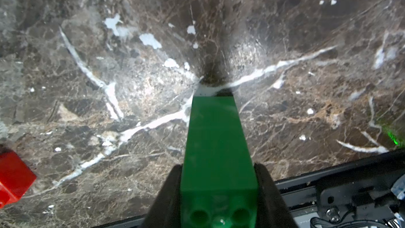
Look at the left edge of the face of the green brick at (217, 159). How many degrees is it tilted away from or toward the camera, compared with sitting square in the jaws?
toward by 1°
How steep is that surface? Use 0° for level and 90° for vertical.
80°
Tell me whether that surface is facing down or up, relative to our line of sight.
up
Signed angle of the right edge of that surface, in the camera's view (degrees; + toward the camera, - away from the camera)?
-3
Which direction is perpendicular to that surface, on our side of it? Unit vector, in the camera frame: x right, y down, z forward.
[0.00, -0.88, -0.48]
